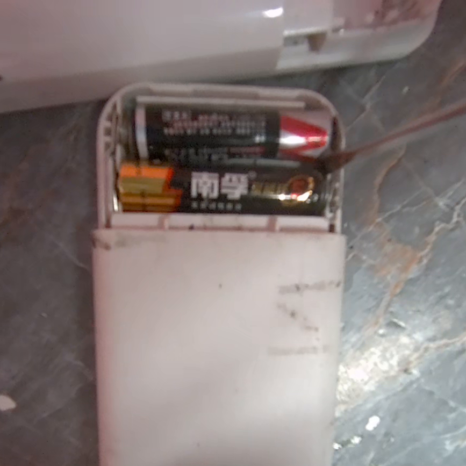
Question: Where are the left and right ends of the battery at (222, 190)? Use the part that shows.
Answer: (117, 187) and (327, 193)

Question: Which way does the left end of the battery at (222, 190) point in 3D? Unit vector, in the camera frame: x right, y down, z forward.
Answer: (-1.00, -0.03, -0.08)

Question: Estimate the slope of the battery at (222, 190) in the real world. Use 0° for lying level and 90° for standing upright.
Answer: 0 degrees

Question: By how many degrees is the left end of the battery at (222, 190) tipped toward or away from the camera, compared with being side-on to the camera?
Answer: toward the camera by 3 degrees

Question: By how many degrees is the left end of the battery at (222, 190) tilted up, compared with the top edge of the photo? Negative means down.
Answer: 2

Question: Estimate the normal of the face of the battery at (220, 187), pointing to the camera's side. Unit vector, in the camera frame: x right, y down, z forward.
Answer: (0.08, -0.16, -0.98)

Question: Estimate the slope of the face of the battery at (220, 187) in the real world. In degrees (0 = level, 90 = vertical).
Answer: 4 degrees

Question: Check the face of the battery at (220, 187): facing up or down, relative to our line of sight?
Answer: up

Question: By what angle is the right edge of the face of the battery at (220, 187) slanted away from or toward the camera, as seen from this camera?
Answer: away from the camera by 3 degrees

